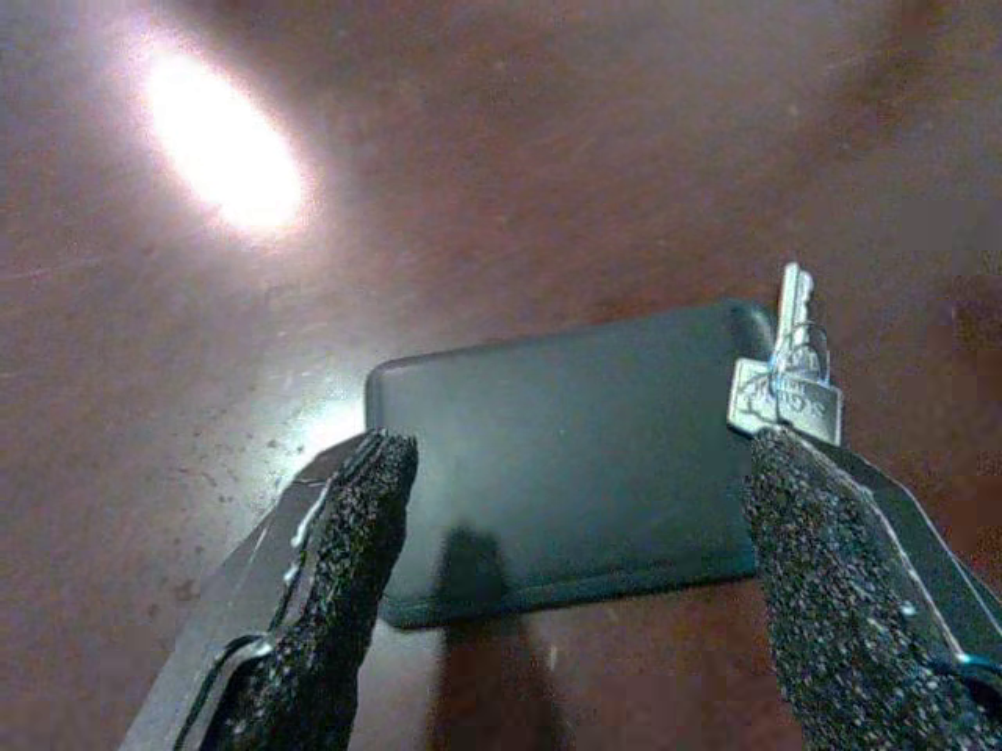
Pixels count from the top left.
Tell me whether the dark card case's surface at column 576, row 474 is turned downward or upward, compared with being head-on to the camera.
Upward
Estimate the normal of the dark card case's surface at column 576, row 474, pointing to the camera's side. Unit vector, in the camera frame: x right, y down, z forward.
[-0.17, -0.50, -0.85]
